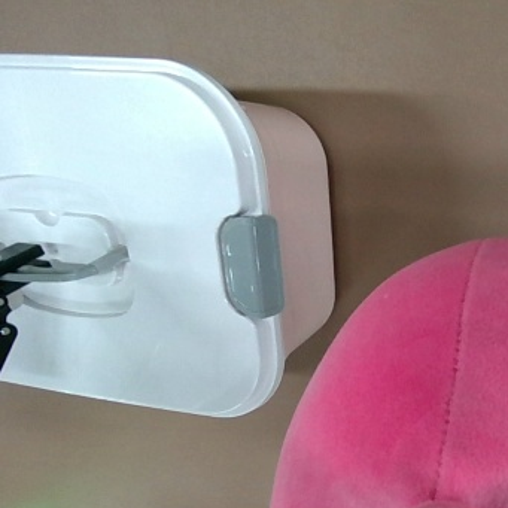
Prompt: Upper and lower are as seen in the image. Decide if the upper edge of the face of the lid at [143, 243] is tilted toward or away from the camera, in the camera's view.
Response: toward the camera

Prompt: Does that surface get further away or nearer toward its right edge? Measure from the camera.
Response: nearer

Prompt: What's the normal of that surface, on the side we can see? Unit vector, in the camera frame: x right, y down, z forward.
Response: [-0.54, 0.22, -0.81]

